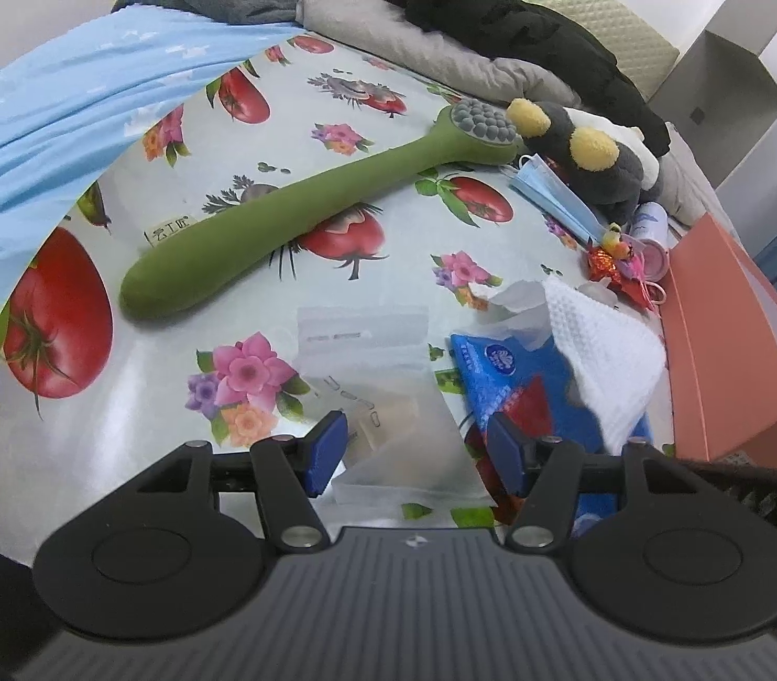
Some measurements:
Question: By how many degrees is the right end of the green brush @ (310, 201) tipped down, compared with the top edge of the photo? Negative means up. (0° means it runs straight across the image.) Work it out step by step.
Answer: Ends: right (511, 120); left (124, 313)
Result: -27

